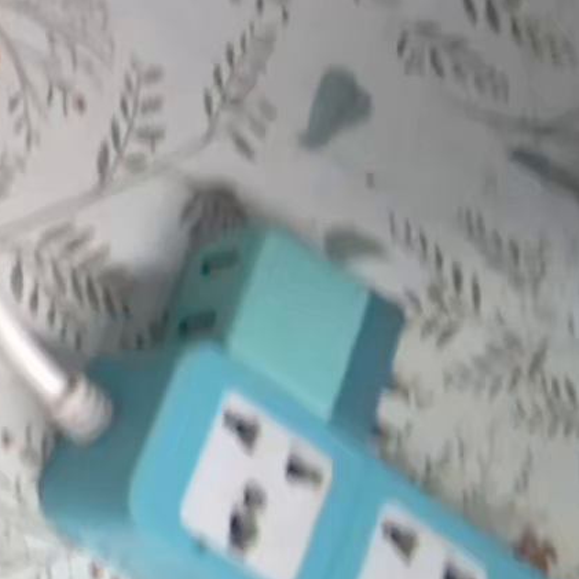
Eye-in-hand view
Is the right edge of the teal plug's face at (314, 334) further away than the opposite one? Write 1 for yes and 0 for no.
1

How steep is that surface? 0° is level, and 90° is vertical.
4 deg.

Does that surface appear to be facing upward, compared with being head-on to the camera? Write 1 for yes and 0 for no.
1

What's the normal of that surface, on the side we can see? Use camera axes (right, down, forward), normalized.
x=0.72, y=-0.22, z=-0.66

